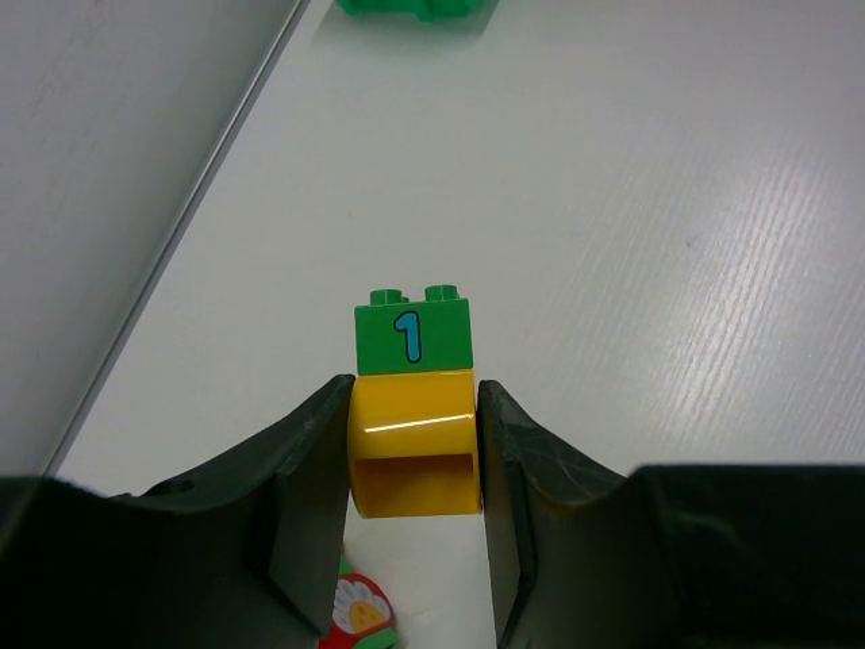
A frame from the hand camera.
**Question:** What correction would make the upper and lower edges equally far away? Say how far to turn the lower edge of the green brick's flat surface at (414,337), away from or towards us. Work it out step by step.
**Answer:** Normal (right, down, forward): x=-0.13, y=-0.16, z=-0.98
Result: turn it away from us by 8 deg

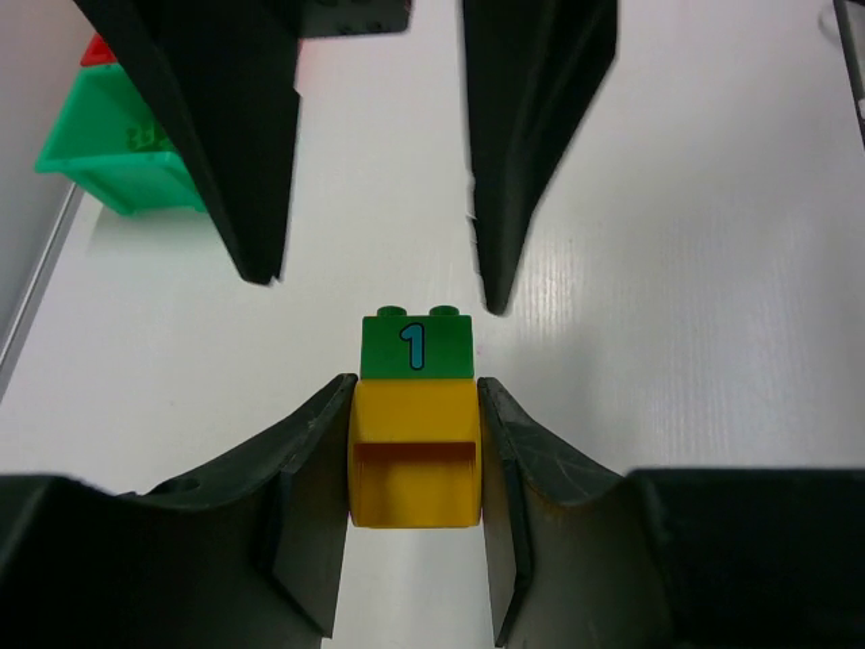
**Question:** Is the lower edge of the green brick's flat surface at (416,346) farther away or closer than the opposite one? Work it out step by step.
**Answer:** Normal (right, down, forward): x=-0.08, y=-0.51, z=-0.85
Result: closer

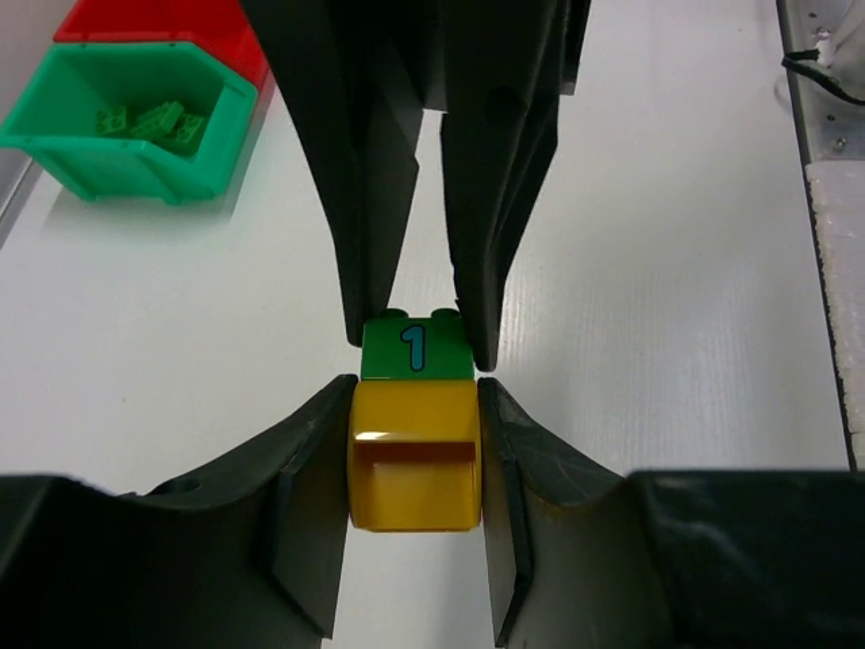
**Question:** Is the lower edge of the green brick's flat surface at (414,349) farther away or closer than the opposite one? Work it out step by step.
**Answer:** Normal (right, down, forward): x=-0.03, y=-0.60, z=-0.80
Result: closer

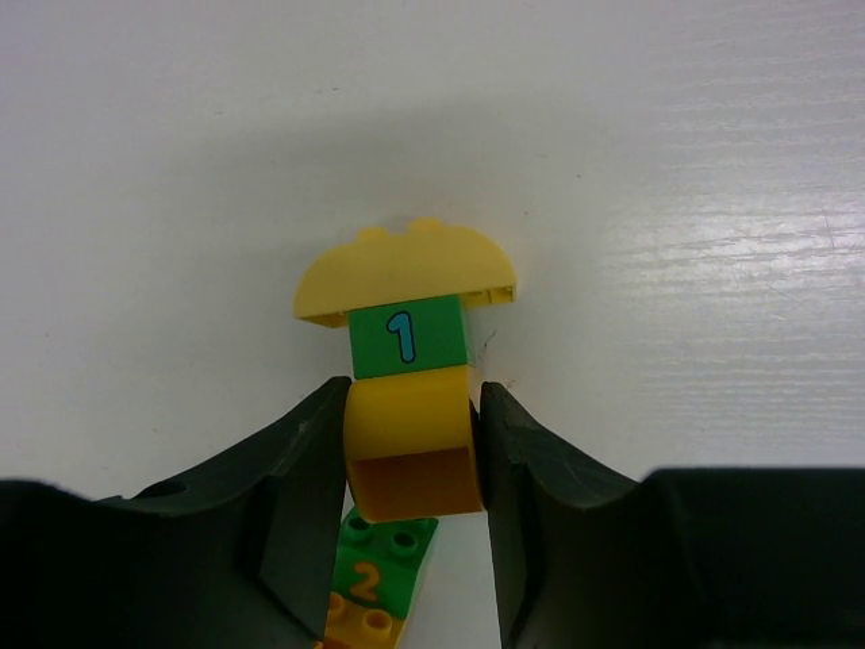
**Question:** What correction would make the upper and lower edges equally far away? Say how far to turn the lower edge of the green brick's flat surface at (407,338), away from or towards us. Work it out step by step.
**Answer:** Normal (right, down, forward): x=-0.14, y=-0.05, z=-0.99
Result: turn it away from us by 1 deg

